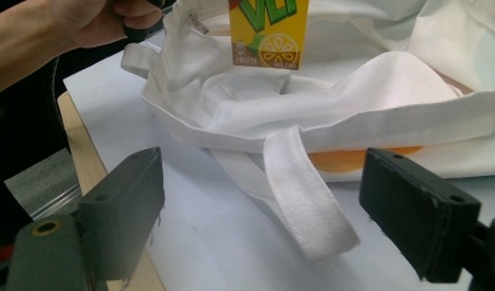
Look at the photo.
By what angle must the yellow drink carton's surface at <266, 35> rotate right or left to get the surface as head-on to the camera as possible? Turn it 7 degrees right.
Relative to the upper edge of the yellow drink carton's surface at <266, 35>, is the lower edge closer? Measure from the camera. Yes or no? No.
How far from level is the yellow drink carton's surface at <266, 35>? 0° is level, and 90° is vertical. 88 degrees.
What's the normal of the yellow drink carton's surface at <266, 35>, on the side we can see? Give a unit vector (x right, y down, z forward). (-0.18, 0.71, -0.68)
